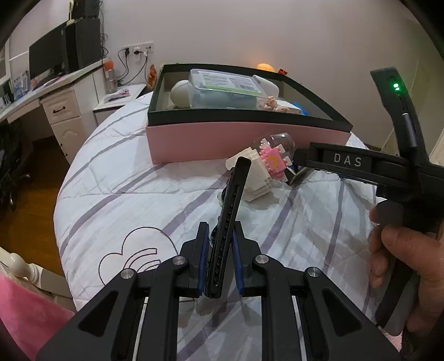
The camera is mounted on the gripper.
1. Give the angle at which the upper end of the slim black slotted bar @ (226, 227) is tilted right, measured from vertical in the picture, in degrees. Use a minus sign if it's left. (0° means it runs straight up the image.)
13
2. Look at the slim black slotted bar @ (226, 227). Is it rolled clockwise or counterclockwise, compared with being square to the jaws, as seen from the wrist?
clockwise
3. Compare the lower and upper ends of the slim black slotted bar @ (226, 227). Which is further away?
upper
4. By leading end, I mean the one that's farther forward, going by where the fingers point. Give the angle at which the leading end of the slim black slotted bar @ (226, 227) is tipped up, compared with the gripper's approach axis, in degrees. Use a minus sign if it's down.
48
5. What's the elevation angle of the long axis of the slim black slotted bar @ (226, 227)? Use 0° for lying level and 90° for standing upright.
15°
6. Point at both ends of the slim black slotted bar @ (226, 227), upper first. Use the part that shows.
(241, 156) and (209, 297)
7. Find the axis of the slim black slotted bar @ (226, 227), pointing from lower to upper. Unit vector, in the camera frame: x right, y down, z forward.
(0.22, -0.86, 0.46)
